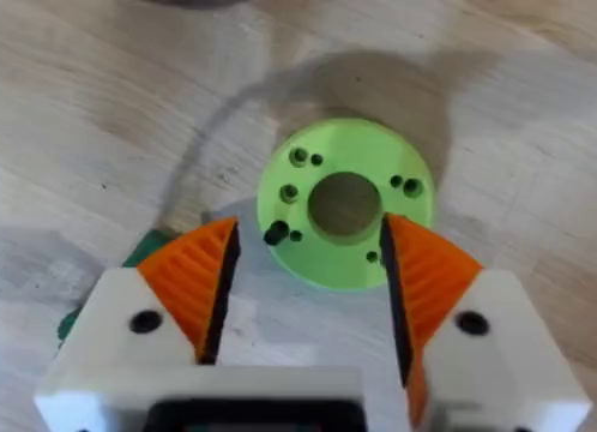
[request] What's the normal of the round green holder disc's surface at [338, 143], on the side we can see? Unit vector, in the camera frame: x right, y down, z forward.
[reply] (-0.06, 0.22, -0.97)
